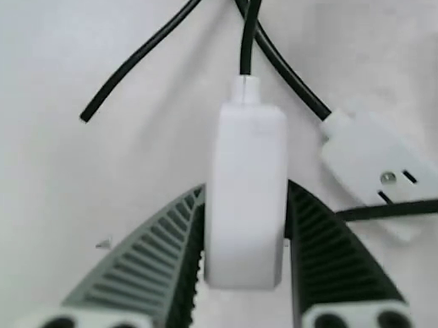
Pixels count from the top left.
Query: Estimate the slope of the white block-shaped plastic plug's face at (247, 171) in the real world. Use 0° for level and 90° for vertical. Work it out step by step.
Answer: Normal (right, down, forward): (-0.05, 0.01, -1.00)
Up: (-0.17, 0.40, -0.90)
Result: 24°
